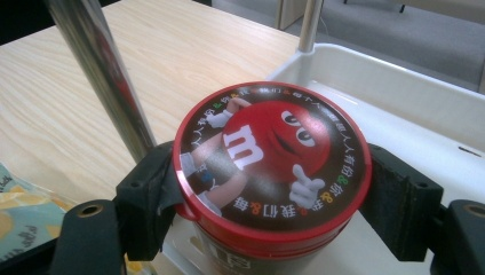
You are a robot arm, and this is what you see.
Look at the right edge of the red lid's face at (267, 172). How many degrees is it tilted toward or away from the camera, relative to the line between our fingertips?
Away from the camera by 1 degree
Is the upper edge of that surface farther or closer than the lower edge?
Farther
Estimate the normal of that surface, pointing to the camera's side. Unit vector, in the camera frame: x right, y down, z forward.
[0.03, -0.60, -0.80]
